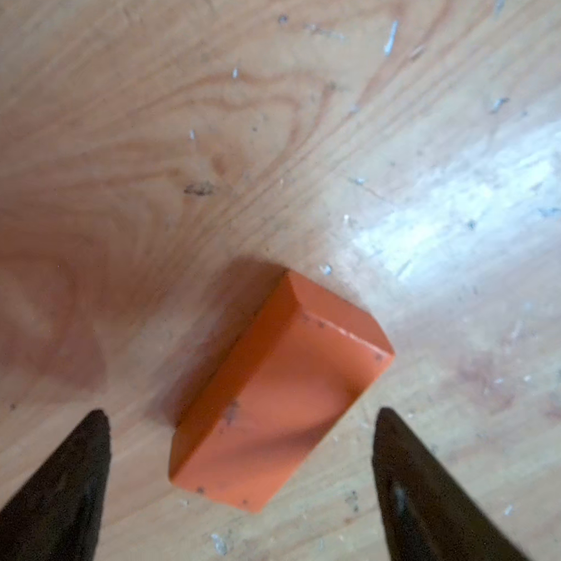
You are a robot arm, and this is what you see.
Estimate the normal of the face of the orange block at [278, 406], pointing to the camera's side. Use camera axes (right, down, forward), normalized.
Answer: [0.15, 0.52, -0.84]
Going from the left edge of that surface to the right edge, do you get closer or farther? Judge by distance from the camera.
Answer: farther
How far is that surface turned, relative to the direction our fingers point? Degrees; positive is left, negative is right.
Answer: -4
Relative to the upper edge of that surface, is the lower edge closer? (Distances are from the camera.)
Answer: nope
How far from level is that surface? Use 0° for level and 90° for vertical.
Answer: 1°
